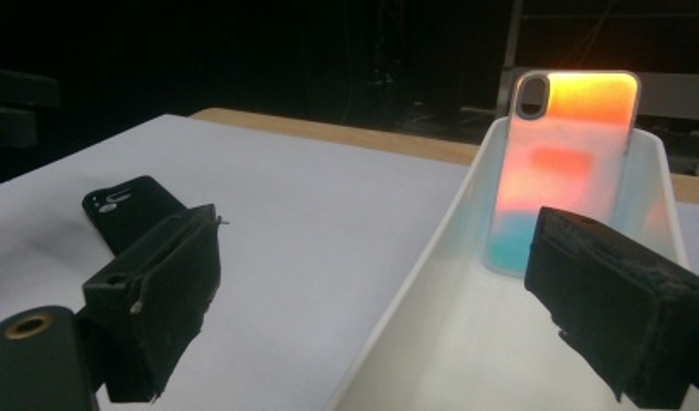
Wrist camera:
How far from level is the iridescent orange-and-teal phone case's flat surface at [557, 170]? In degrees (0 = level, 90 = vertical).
58°.
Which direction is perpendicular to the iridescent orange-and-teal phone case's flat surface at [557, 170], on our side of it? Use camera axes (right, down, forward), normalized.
[-0.23, 0.05, -0.97]
